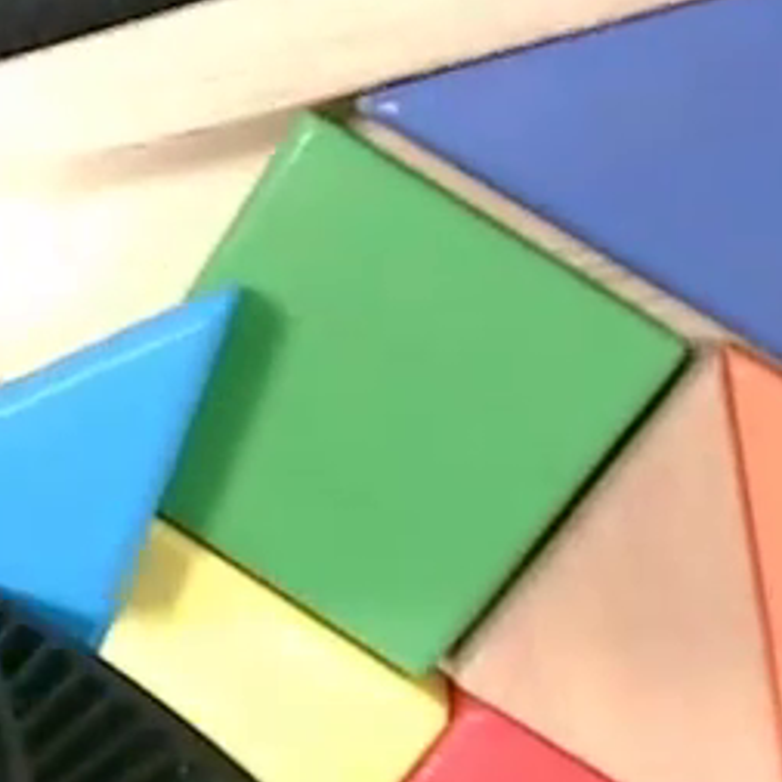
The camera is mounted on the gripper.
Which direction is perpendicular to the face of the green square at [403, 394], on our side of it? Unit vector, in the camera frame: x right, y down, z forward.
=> (0.01, 0.29, -0.96)
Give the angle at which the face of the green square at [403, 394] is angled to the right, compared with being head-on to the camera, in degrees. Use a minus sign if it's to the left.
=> 1
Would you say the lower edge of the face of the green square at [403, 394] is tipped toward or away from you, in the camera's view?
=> away
